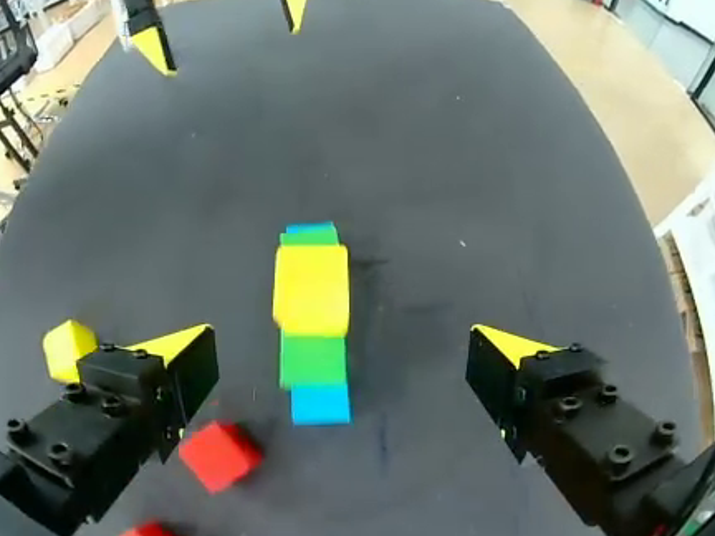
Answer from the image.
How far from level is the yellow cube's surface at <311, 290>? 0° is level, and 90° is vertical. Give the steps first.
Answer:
Normal (right, down, forward): (0.01, -0.38, -0.92)
Up: (0.03, -0.40, -0.91)
Result: 2°
